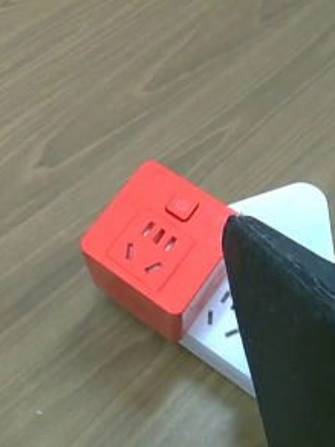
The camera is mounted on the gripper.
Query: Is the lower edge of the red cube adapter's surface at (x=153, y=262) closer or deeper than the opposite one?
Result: closer
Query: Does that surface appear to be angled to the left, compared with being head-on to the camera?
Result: yes
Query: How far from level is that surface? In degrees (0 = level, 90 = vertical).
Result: 18°
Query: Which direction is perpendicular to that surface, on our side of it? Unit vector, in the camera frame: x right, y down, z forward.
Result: x=-0.14, y=-0.31, z=-0.94
